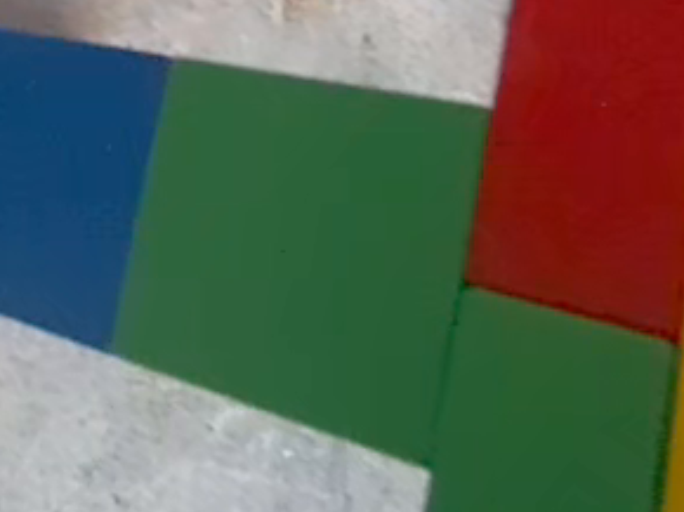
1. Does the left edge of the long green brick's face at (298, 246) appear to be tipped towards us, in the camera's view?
No
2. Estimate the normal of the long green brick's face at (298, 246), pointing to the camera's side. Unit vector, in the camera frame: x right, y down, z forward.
(-0.57, -0.01, -0.82)
